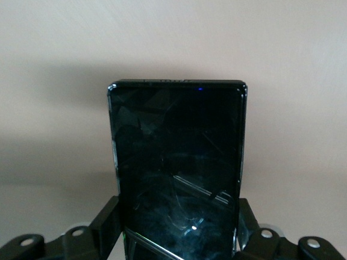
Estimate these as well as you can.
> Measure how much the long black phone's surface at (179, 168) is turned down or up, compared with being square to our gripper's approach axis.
down by 10 degrees
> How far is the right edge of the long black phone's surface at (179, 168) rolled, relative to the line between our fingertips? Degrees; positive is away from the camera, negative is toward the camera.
-8
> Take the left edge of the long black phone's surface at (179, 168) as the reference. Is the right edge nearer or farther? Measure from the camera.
nearer
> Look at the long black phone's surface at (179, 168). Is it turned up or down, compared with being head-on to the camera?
down
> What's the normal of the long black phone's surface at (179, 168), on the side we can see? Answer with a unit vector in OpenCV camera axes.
[-0.21, 0.31, -0.93]
